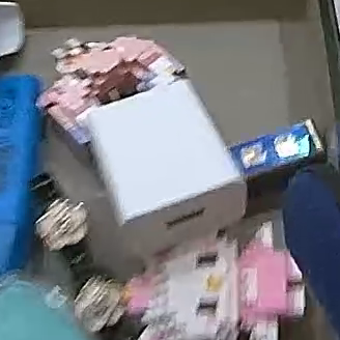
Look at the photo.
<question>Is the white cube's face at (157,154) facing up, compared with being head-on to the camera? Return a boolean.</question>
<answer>true</answer>
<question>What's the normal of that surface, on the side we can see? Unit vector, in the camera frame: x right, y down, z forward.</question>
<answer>x=-0.10, y=-0.63, z=-0.77</answer>
